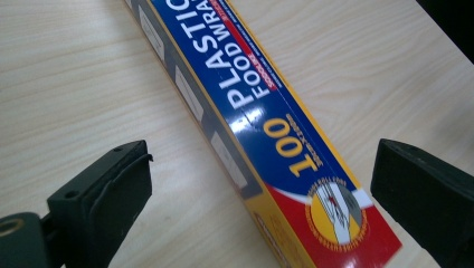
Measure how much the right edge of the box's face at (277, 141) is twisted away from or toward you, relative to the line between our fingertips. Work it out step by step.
Normal (right, down, forward): (0.24, -0.34, -0.91)
Line between the fingertips: (1.00, 0.00, 0.00)
Result: 14 deg away
